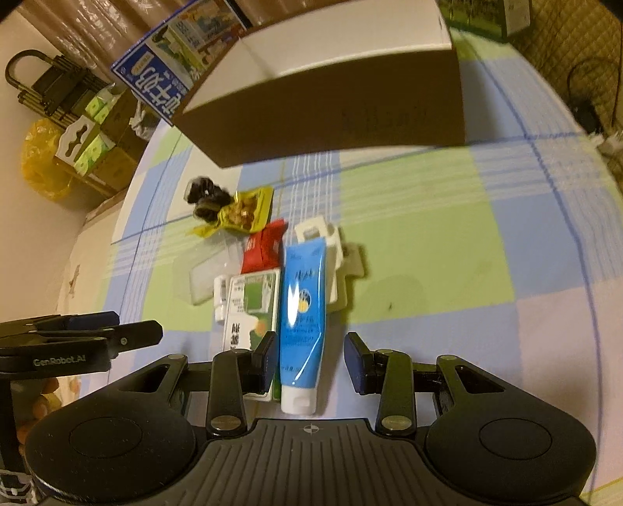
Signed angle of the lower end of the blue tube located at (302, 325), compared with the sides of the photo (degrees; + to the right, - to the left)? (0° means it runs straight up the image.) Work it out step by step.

Ends: lower (298, 414); upper (306, 236)
Result: -3

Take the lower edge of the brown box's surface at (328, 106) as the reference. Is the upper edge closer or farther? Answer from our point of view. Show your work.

Normal (right, down, forward): (-0.21, 0.92, -0.33)
Result: closer

